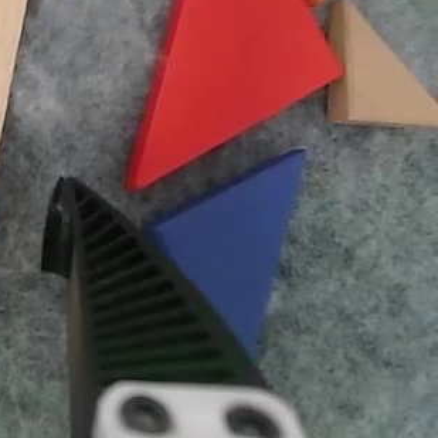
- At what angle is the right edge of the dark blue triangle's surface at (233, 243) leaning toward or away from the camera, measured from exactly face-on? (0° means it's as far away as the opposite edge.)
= 28° away from the camera
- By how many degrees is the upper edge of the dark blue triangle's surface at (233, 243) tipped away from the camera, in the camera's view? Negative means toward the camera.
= -4
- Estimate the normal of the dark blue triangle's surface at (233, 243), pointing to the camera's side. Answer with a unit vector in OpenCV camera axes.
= x=0.46, y=0.03, z=-0.89
